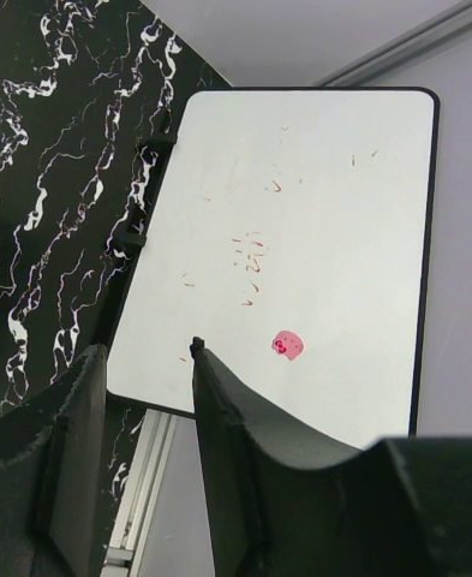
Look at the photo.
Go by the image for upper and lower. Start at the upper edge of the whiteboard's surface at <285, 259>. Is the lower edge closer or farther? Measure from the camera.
Closer
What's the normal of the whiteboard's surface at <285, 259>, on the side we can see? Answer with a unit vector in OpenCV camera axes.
(-0.12, -0.41, -0.91)
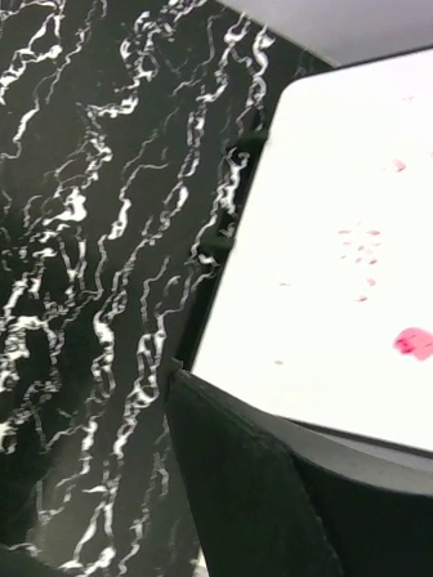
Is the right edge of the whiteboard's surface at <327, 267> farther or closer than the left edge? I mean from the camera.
Closer
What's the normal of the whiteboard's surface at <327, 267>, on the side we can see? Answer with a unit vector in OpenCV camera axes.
(-0.36, -0.47, -0.81)
